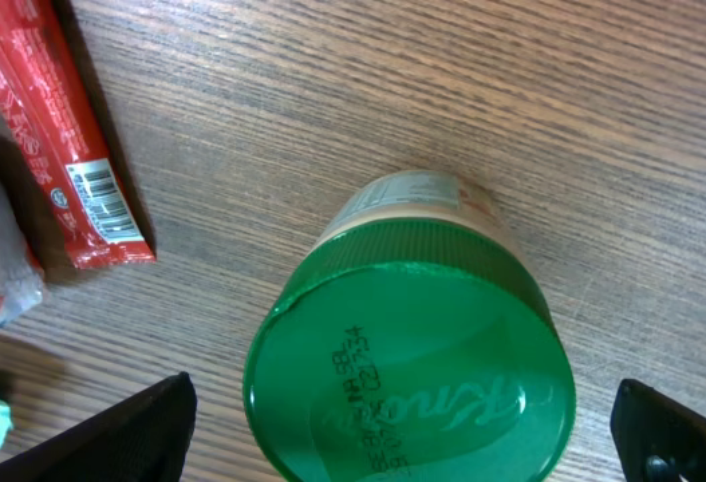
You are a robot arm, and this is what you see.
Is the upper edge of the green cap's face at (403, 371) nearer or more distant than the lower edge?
nearer
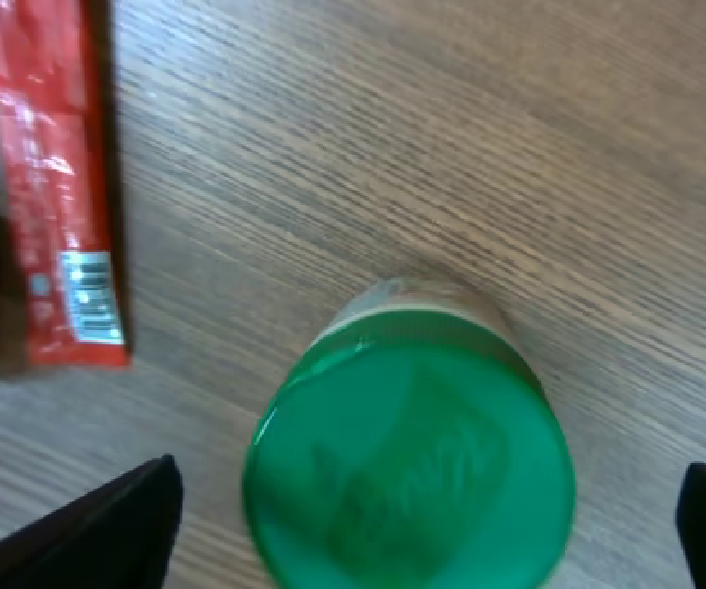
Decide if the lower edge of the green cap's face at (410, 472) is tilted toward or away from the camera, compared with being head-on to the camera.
away from the camera
